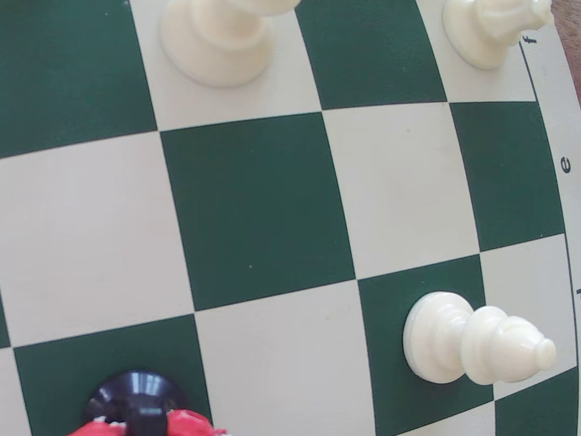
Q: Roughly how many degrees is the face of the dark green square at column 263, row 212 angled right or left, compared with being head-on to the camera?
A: 17 degrees right
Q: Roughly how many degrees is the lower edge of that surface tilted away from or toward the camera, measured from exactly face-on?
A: 6 degrees toward
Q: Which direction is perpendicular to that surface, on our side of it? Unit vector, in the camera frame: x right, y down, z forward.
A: (0.32, -0.09, -0.94)
